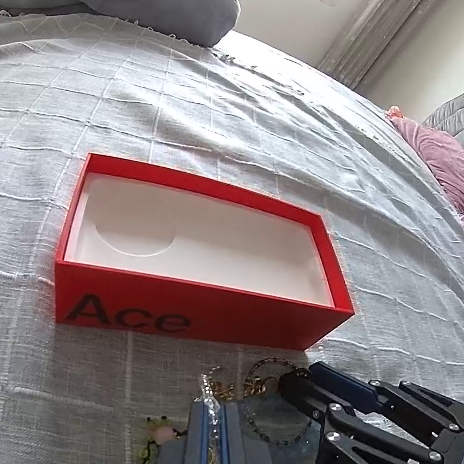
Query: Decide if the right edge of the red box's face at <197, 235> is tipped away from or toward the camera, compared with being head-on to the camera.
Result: away
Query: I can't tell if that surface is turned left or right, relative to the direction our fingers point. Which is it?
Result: right
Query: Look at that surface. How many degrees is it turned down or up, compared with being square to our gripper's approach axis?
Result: 37 deg up
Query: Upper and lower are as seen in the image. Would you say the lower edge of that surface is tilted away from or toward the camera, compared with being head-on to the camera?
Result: toward
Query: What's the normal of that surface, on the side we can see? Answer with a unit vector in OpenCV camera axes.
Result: x=0.43, y=-0.57, z=-0.70
